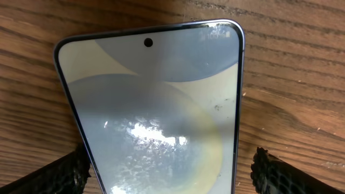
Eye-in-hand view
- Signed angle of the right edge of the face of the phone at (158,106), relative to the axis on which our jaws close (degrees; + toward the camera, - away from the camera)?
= -4
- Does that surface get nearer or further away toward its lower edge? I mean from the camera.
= Further away
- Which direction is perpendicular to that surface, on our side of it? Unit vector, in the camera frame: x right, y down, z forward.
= (0.06, 0.38, -0.92)
